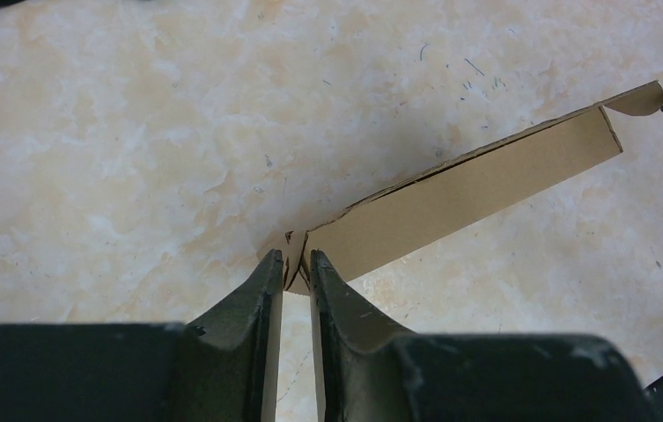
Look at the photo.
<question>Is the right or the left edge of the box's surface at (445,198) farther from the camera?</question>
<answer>right</answer>
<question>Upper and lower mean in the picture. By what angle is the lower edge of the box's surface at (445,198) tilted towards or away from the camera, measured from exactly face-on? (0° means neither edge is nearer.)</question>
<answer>6 degrees towards</answer>
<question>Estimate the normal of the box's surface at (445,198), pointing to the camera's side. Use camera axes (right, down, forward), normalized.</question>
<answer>(0.34, -0.05, -0.94)</answer>
